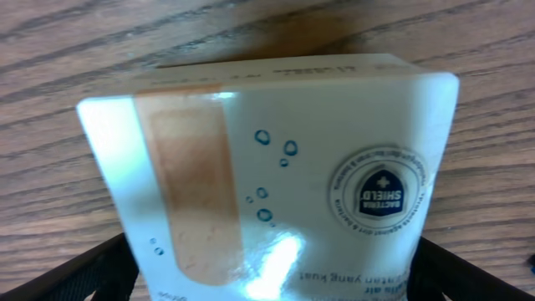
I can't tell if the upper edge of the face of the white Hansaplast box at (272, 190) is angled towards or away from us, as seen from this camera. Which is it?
towards
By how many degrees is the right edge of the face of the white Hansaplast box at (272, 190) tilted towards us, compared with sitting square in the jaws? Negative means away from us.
6
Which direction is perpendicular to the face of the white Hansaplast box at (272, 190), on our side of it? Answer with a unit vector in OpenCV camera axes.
(-0.11, 0.38, -0.92)
